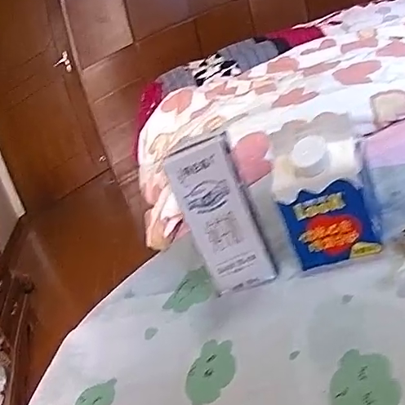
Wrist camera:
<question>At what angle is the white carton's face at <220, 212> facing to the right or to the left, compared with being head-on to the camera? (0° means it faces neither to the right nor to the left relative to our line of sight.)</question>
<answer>To the left by 6°</answer>
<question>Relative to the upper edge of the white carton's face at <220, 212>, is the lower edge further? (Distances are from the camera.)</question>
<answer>Yes</answer>
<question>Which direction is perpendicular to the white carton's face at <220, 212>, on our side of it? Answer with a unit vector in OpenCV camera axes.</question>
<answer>[-0.13, 0.41, -0.90]</answer>
